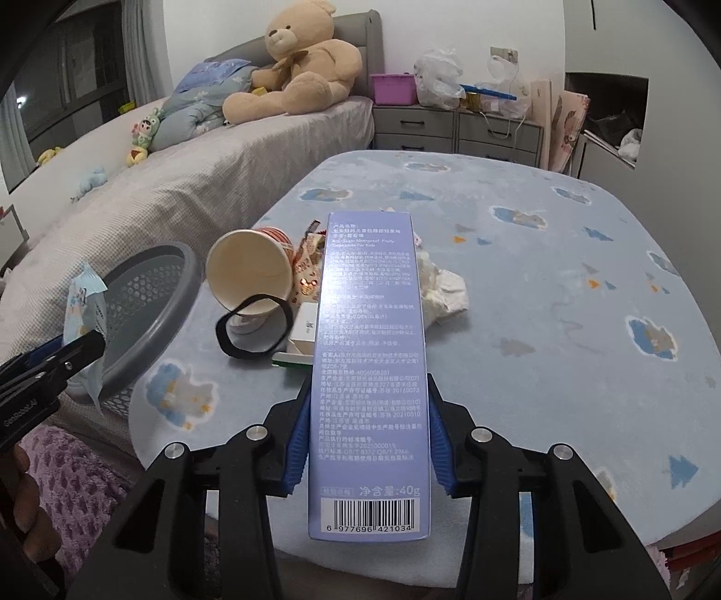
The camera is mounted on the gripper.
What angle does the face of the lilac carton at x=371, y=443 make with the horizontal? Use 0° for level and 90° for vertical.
11°
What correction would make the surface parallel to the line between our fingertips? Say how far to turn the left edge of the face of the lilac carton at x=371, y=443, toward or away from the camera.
0°
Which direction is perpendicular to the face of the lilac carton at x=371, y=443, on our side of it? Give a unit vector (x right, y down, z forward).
[-0.02, -0.57, -0.82]
